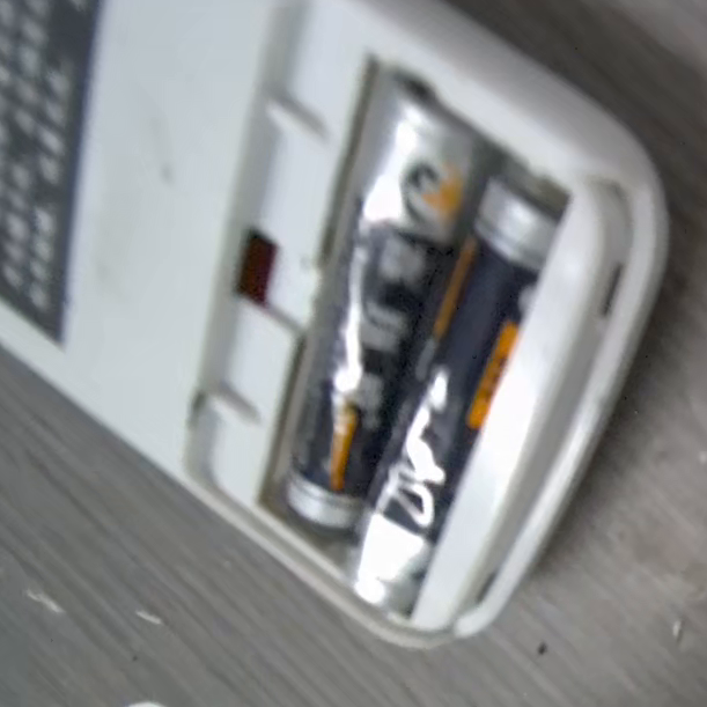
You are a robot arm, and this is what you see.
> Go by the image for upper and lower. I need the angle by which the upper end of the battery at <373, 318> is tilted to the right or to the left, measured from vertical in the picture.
right by 15°
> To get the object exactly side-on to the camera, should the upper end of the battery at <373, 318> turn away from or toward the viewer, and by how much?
turn it away from the viewer by 22°
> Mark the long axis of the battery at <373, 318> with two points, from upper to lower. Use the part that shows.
<433, 95> and <316, 528>
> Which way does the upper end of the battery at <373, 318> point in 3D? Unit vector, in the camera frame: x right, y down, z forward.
(0.27, -0.88, -0.39)
